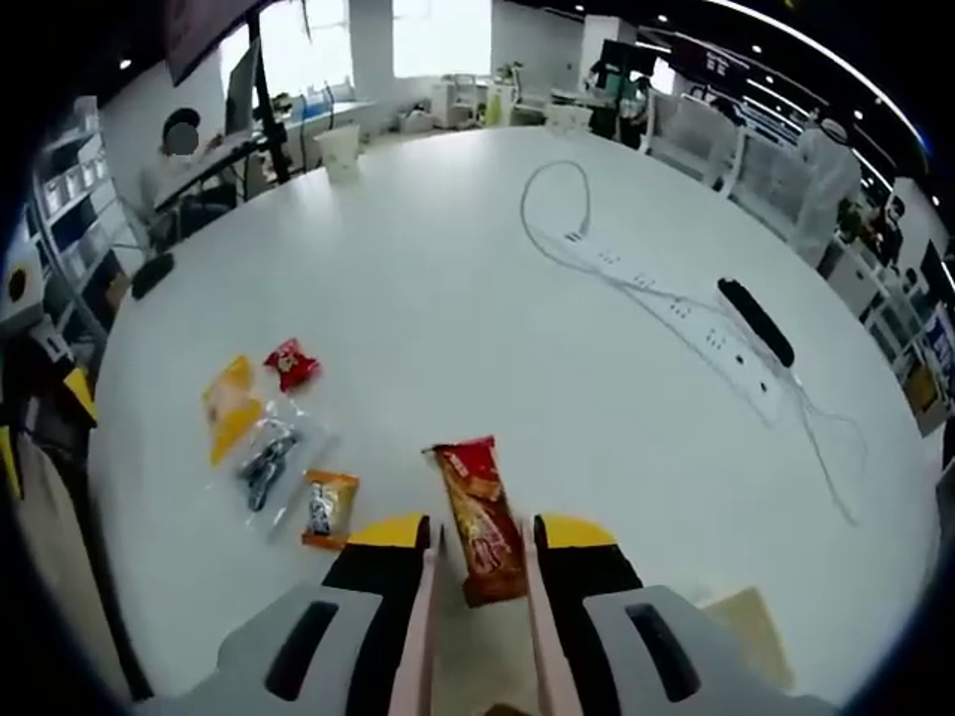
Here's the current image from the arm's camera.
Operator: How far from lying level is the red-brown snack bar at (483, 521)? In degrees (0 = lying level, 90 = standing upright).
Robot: 1 degree
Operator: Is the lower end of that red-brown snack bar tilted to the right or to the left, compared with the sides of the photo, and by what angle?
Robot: 14 degrees right
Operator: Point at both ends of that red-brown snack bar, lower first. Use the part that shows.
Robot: (504, 601) and (463, 439)
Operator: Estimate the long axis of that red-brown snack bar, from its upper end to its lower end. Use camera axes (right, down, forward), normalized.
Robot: [0.22, 0.78, -0.58]
